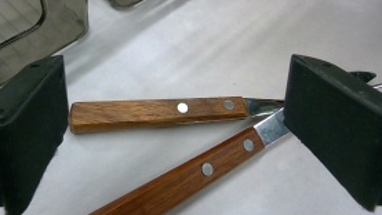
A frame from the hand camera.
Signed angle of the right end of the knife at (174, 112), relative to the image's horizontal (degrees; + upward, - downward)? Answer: 3
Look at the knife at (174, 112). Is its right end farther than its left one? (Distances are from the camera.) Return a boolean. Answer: True
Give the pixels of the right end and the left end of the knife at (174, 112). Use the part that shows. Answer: (283, 107) and (69, 116)
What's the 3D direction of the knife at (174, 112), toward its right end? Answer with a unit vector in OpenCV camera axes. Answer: x=0.97, y=-0.05, z=0.25
